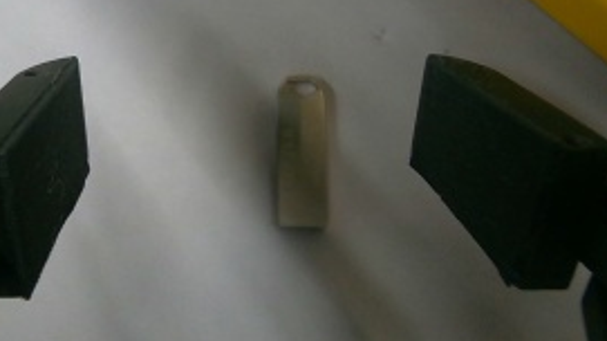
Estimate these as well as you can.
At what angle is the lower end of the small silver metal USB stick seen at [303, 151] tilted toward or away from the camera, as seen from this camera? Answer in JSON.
{"direction": "toward", "degrees": 8}
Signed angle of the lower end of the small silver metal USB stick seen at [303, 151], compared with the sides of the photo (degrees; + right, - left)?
-2
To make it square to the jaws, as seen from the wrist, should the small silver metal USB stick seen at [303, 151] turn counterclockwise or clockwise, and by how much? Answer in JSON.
{"turn": "counterclockwise", "degrees": 5}
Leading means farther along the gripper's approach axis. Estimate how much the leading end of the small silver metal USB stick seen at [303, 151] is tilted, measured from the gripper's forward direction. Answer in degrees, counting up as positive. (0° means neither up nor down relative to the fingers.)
59
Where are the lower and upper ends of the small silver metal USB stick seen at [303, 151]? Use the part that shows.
[300, 228] and [306, 77]
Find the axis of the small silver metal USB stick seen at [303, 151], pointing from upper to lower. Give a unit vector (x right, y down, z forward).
(-0.05, 0.99, -0.10)
